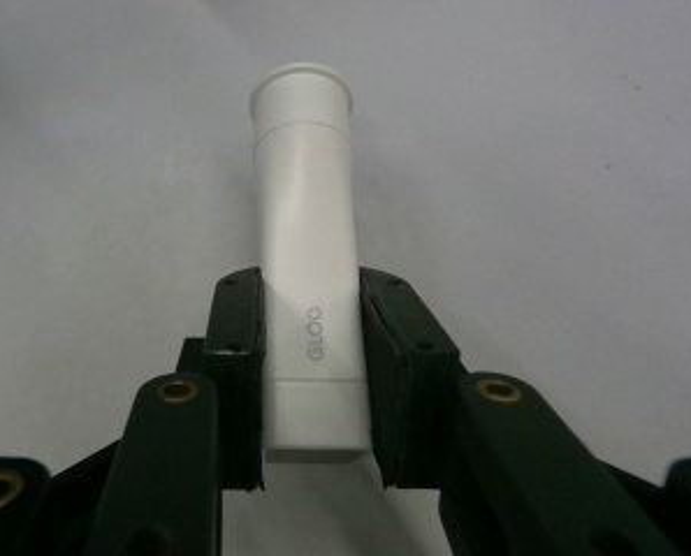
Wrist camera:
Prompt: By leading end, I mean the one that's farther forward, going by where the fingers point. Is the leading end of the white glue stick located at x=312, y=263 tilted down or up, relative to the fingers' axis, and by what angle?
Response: 49° up

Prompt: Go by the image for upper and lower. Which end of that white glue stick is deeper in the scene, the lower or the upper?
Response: The upper end

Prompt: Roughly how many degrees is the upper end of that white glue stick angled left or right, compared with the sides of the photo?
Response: 3° left

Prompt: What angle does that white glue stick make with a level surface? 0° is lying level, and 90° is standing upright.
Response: 7°

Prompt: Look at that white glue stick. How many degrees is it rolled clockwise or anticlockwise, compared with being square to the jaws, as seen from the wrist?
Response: 1° anticlockwise

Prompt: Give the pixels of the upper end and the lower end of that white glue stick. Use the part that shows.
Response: x=302, y=63 and x=322, y=460

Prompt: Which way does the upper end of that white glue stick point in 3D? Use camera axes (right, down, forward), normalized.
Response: [-0.07, -0.92, 0.39]

